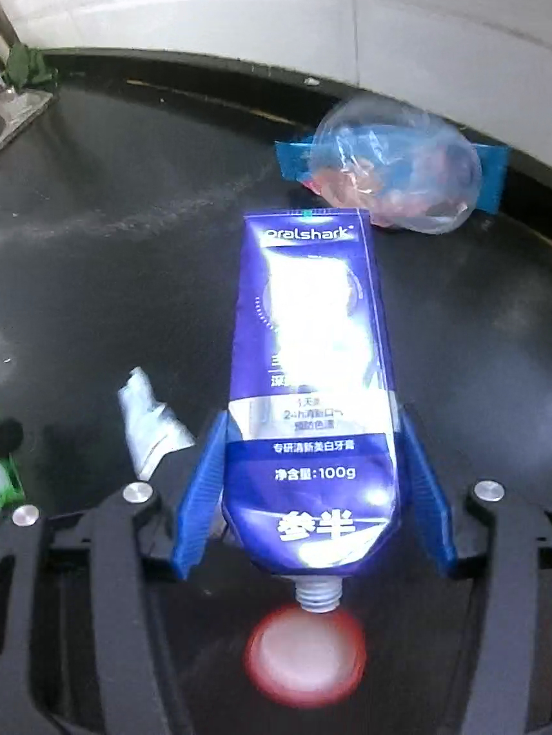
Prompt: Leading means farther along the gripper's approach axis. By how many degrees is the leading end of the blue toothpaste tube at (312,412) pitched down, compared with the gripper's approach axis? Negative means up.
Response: -41

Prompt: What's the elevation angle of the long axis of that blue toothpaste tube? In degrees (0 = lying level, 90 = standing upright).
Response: 8 deg.

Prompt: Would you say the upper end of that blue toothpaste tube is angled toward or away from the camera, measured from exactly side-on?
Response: Away.

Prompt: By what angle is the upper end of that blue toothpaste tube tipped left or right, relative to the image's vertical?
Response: 1 deg left.

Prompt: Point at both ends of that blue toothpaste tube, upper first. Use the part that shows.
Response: (307,209) and (317,611)

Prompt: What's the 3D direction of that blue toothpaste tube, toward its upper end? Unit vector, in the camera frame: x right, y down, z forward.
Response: x=0.03, y=-0.89, z=0.46

